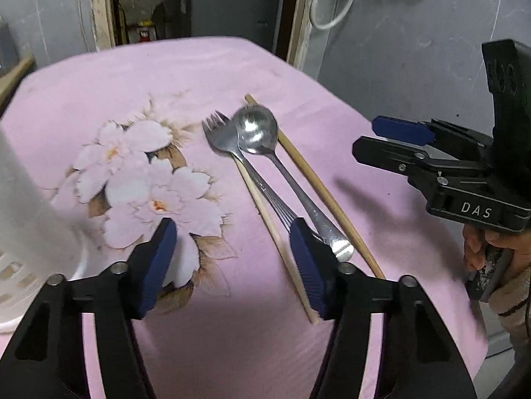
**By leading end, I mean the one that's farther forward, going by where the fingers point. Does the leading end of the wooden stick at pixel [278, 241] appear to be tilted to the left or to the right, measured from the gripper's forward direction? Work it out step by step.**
Ends: upper [237, 158]; lower [317, 323]
Axis, lower to upper (right, down, forward): (-0.41, -0.79, 0.45)
Fingers: (-0.15, -0.41, 0.90)
Result: left

